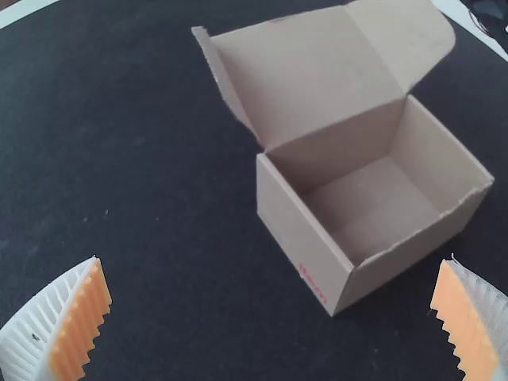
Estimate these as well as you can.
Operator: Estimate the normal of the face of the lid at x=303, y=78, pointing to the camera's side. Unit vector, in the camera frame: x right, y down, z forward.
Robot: [0.16, -0.31, -0.94]
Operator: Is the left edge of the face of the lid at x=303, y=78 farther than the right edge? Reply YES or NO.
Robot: NO
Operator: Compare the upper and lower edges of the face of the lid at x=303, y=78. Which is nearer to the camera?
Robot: the lower edge
